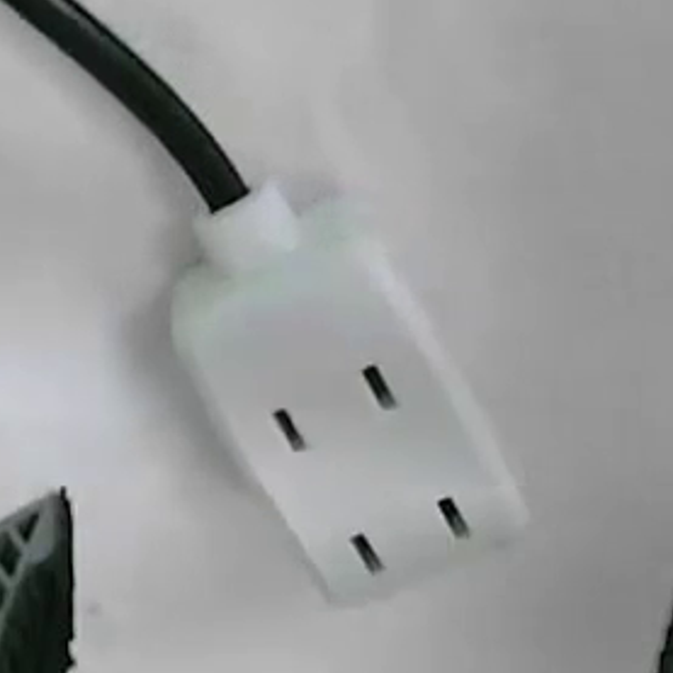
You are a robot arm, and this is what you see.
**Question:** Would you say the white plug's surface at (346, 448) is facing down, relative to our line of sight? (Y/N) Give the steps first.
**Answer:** Normal (right, down, forward): x=0.07, y=0.48, z=-0.88
Result: Y

